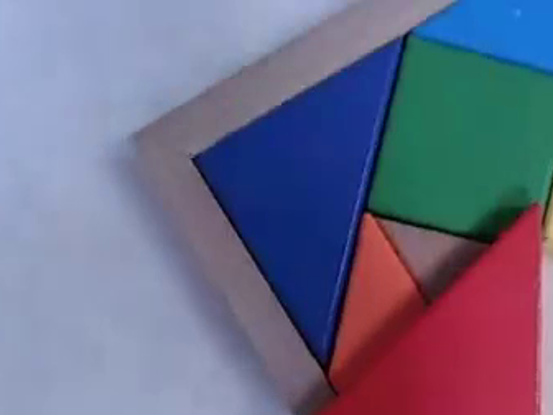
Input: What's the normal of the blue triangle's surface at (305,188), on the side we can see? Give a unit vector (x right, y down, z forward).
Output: [-0.12, -0.24, -0.96]
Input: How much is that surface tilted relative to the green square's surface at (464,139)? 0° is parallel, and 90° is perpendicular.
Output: 2°
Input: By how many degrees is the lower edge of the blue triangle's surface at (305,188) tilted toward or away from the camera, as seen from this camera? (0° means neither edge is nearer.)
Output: toward by 15°
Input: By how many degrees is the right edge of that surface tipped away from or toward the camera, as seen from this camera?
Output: toward by 5°
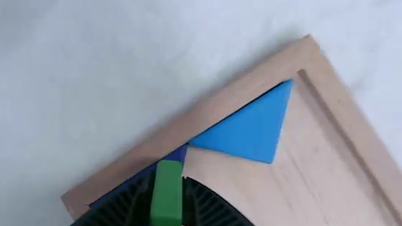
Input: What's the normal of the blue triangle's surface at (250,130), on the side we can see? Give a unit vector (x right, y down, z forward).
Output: [0.02, 0.05, -1.00]
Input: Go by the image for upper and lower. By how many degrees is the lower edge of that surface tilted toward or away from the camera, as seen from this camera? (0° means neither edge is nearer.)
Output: away by 6°
